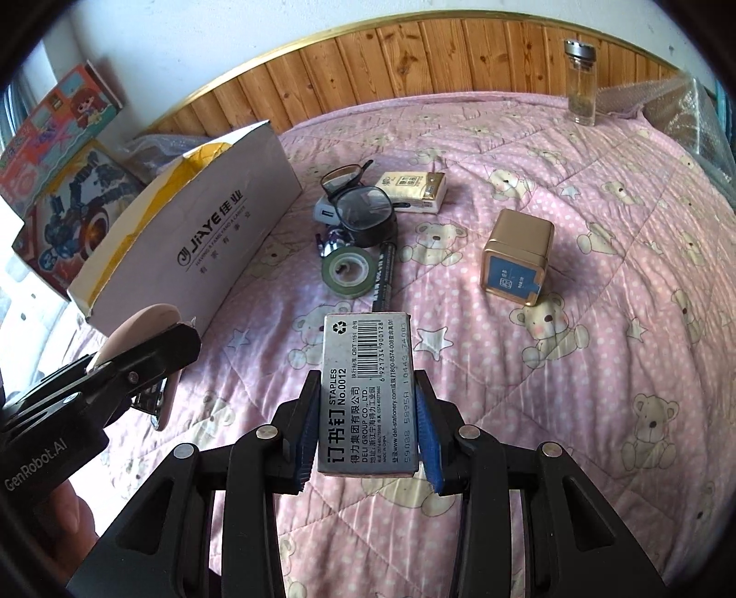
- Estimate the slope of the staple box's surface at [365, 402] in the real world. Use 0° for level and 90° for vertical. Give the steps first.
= Normal (right, down, forward): x=-0.06, y=-0.53, z=-0.85
Up: x=-0.25, y=-0.58, z=-0.78
Result: 12 deg
